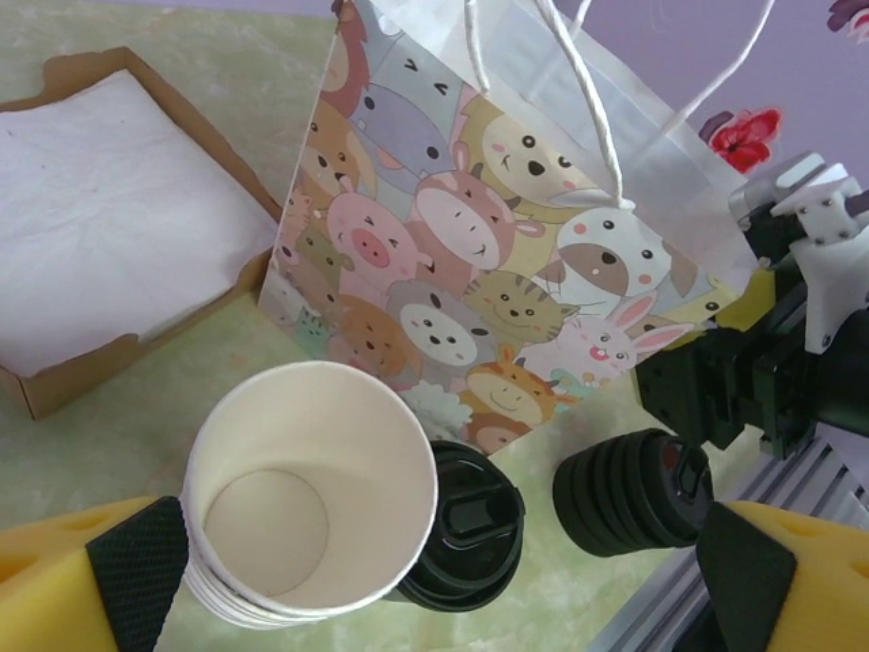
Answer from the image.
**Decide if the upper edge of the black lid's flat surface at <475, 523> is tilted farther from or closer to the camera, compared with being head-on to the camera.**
Farther.

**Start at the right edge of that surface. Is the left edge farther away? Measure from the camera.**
No.

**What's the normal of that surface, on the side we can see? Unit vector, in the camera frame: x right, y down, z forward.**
x=0.43, y=-0.45, z=-0.79

